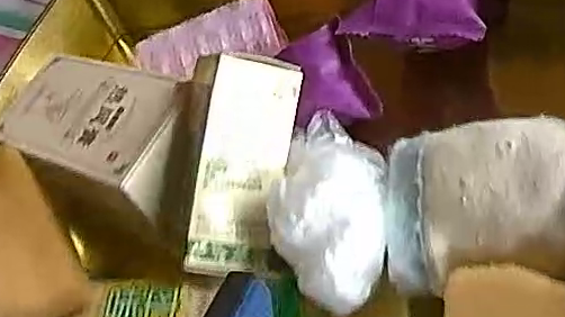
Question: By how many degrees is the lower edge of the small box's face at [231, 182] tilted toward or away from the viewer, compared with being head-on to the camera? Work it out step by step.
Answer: Normal (right, down, forward): (0.19, -0.04, -0.98)
Result: 0°

